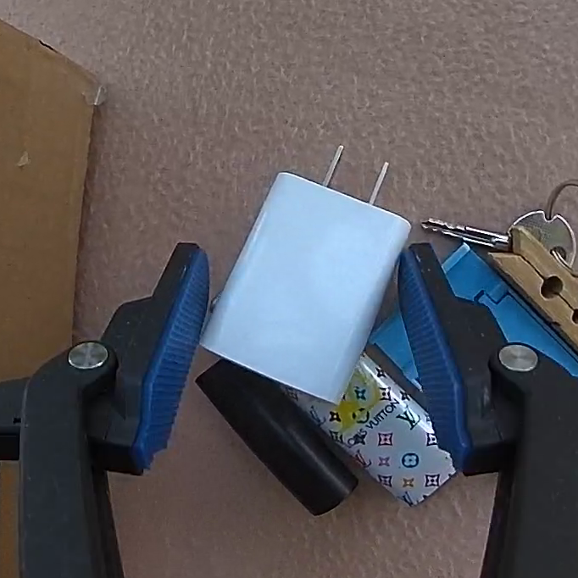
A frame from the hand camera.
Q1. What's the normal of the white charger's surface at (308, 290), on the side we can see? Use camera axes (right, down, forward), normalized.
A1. x=-0.02, y=-0.15, z=-0.99

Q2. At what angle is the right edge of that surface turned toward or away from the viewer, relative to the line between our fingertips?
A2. 0°.

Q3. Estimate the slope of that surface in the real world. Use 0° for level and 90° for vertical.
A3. 18°.

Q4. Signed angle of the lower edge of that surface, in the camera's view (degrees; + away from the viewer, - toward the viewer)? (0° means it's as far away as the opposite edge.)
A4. -8

